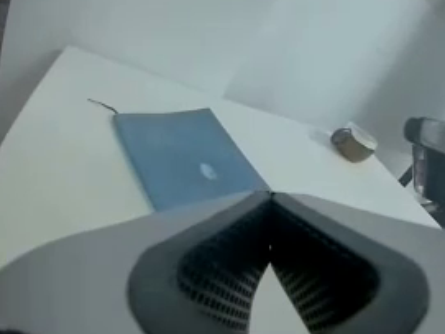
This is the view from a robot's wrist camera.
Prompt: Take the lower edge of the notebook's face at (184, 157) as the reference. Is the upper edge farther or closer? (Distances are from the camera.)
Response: farther

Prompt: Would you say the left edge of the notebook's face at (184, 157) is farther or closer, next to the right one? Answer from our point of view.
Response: closer

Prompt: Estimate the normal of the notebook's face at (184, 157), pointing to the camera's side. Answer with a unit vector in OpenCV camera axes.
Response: (0.42, -0.67, -0.61)

